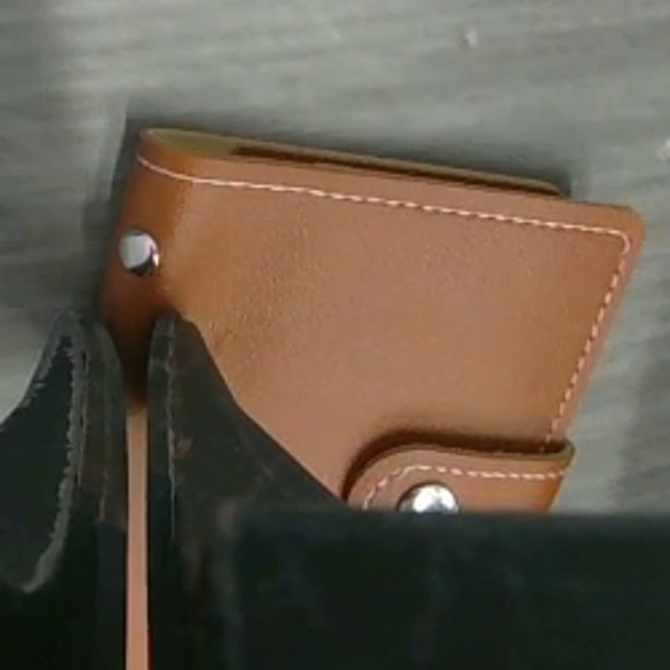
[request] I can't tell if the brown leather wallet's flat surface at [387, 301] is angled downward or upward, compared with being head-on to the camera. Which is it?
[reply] Down.
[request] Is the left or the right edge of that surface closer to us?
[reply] Left.
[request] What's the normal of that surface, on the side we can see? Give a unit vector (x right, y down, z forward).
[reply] (0.35, 0.44, -0.83)
